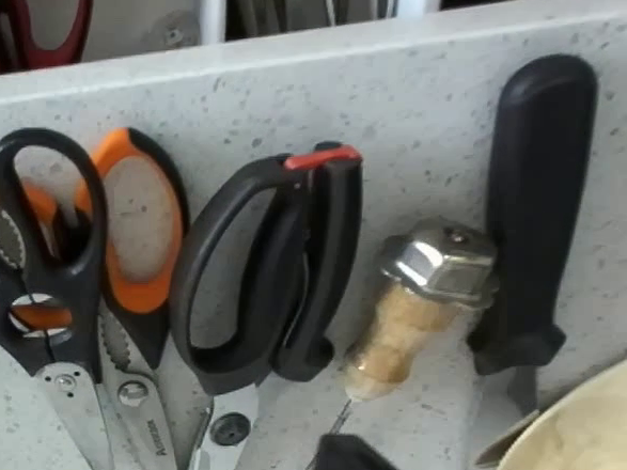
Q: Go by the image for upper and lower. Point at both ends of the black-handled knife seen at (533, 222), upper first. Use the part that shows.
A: (549, 55) and (518, 377)
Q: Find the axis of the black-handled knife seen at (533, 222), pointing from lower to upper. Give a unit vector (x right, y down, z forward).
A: x=-0.09, y=-0.87, z=-0.48
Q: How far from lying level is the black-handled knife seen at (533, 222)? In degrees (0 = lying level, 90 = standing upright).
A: 1 deg.
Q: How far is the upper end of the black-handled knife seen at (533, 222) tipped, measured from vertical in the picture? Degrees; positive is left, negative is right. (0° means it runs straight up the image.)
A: -5
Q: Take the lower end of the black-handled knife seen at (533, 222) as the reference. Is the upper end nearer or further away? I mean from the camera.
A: Nearer.
